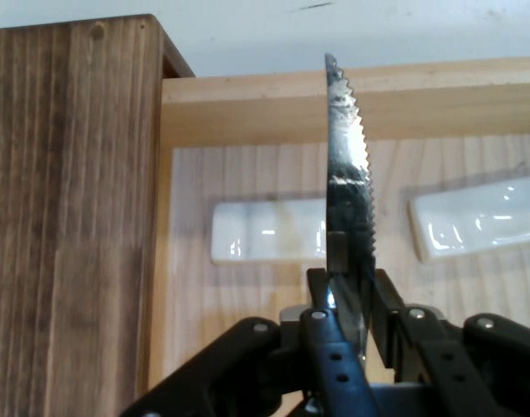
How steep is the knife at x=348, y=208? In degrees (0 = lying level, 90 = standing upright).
15 degrees
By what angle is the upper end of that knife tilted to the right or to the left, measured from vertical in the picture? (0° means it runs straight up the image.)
Left by 2 degrees
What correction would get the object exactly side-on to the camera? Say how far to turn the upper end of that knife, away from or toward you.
Turn it away from me by 5 degrees
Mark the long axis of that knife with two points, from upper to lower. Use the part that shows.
x=343, y=52 and x=354, y=364
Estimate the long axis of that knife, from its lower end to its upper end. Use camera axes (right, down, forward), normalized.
(-0.04, -1.00, -0.07)
